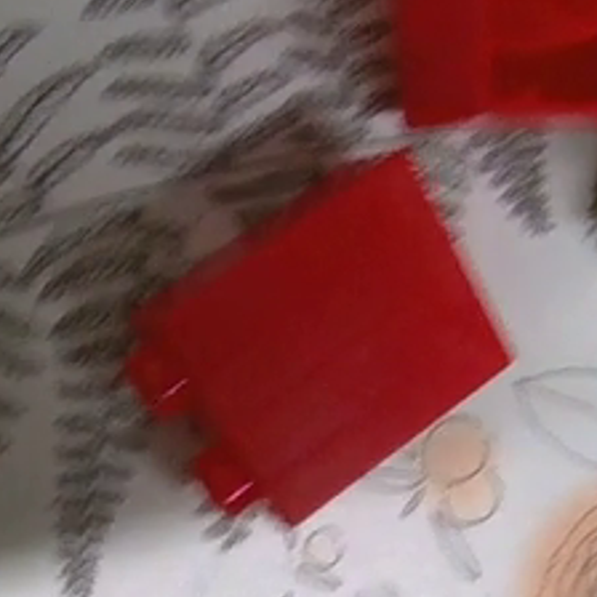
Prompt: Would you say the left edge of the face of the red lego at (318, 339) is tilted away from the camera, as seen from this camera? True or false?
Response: False

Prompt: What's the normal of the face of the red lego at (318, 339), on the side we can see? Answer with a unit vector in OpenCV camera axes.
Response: [0.36, 0.04, -0.93]

